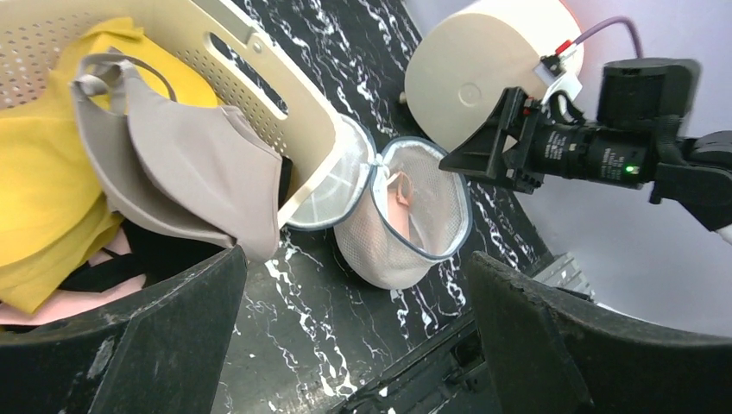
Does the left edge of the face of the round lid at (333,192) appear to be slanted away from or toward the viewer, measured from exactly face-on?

Away from the viewer.

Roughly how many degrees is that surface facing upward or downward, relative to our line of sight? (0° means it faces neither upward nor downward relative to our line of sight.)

Upward by 12°.

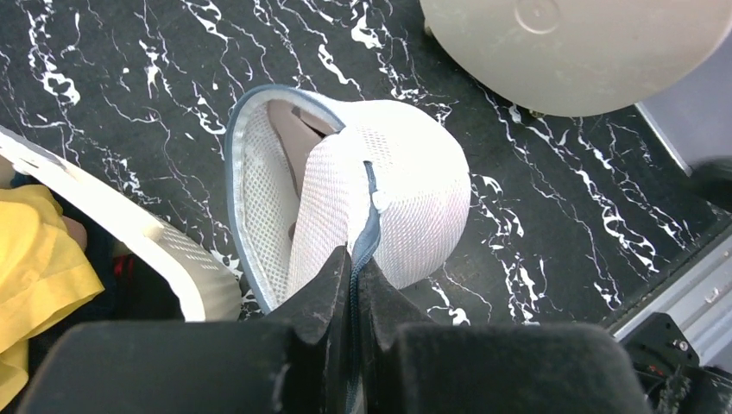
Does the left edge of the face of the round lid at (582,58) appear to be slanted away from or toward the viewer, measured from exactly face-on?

Away from the viewer.

